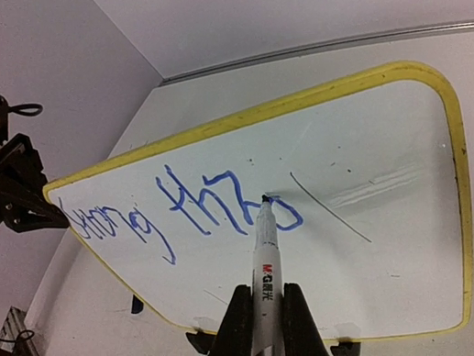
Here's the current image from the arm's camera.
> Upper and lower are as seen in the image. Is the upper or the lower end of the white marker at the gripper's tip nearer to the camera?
the lower end
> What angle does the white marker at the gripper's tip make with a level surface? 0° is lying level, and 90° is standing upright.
24 degrees
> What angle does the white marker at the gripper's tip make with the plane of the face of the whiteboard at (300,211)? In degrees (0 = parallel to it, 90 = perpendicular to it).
68 degrees
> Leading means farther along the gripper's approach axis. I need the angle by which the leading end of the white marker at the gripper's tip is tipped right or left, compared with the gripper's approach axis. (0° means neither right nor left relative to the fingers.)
left by 1 degree
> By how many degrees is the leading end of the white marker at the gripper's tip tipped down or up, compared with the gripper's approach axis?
down by 9 degrees
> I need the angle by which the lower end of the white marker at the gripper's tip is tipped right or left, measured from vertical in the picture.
right by 1 degree
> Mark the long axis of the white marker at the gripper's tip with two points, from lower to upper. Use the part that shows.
(268,355) and (266,195)
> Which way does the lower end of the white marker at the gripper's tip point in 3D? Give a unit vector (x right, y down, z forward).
[-0.08, 0.42, -0.90]
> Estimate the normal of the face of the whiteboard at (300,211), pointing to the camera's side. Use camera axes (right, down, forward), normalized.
[-0.34, 0.63, -0.70]
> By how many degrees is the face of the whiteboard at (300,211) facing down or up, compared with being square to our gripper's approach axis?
down by 7 degrees
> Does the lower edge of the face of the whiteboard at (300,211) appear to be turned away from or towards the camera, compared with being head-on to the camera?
away from the camera
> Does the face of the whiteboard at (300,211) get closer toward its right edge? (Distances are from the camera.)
yep
